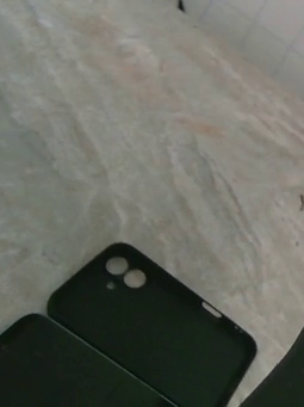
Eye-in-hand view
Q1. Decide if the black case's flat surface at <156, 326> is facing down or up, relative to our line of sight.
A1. Up.

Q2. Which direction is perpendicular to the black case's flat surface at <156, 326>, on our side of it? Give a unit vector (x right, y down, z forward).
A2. x=0.29, y=-0.61, z=-0.74

